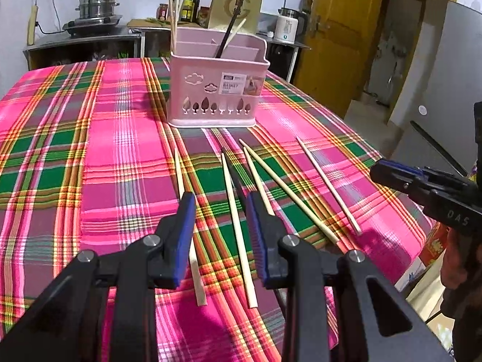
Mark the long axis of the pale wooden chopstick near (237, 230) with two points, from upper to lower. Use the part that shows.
(222, 152) and (253, 307)
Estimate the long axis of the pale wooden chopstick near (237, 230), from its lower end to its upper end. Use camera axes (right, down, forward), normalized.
(-0.19, -0.72, 0.67)
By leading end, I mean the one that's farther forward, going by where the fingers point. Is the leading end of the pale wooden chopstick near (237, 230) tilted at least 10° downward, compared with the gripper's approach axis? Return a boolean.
False
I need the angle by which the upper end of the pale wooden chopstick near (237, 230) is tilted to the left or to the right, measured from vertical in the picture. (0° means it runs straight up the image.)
Left by 11°.
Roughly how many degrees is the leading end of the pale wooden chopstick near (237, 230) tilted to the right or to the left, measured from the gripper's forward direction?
Left by 7°.
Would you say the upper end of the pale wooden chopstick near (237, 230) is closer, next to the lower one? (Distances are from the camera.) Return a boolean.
False
